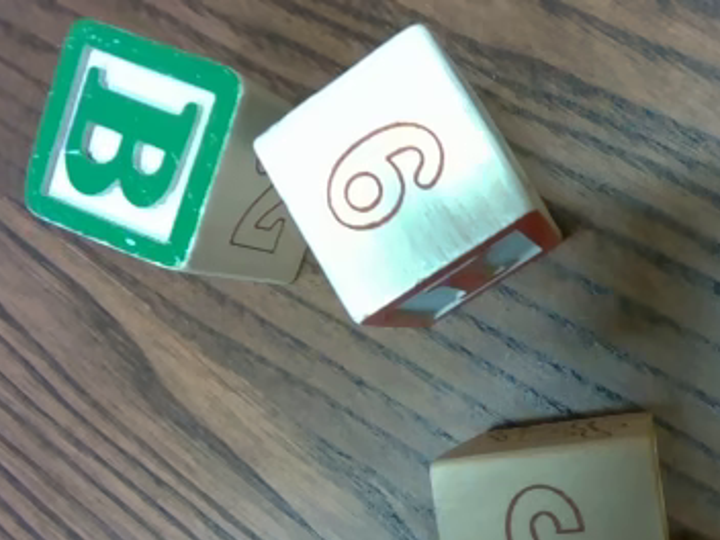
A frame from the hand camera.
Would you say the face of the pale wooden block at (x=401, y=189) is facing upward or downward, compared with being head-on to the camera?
up
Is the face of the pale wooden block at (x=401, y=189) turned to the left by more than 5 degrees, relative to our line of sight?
yes
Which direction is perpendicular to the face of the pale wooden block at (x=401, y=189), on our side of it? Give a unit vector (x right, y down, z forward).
(-0.39, -0.09, -0.92)
